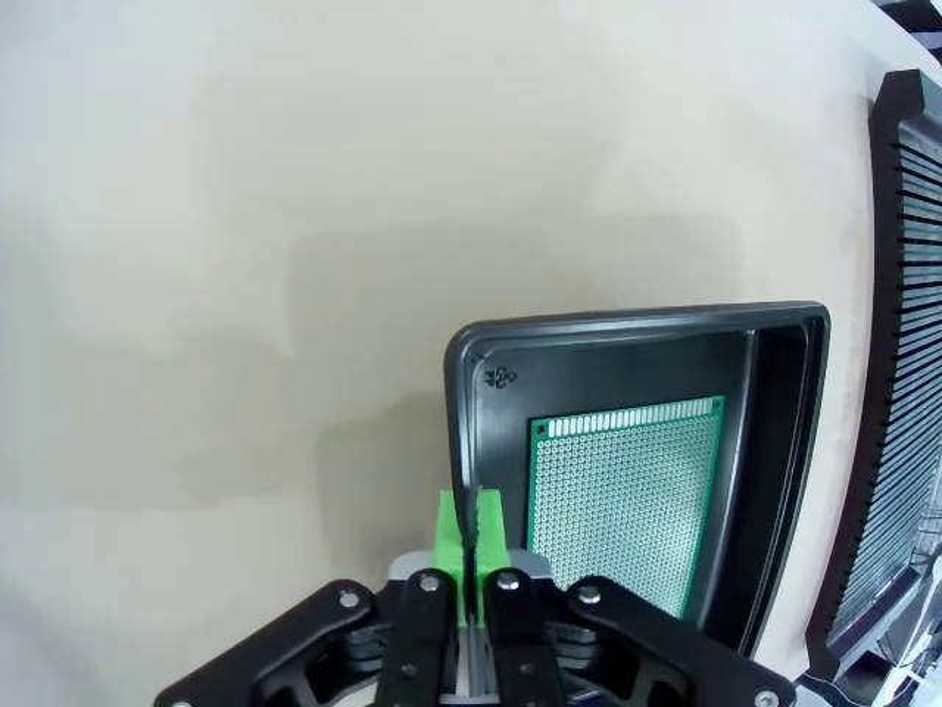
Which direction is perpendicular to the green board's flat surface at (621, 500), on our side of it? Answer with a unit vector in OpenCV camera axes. x=0.19, y=0.21, z=-0.96
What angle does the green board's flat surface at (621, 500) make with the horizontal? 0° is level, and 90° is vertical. 11 degrees
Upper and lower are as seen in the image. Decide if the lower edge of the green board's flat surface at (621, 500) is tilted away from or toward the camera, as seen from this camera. Away from the camera
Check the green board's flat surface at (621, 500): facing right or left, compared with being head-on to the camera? Right
